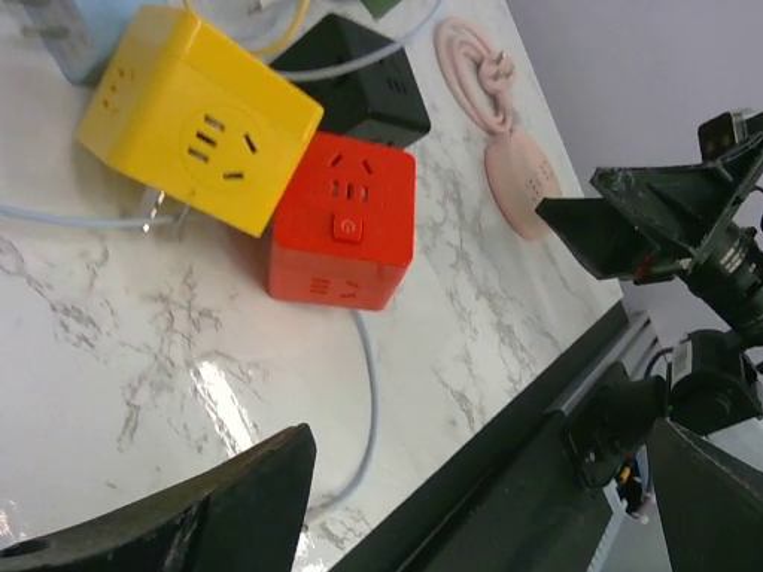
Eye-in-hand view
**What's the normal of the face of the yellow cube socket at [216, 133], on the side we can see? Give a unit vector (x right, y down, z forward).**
[0.51, 0.33, -0.79]

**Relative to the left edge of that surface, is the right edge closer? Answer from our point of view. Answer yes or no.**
No.

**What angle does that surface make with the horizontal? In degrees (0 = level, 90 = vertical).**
43 degrees.

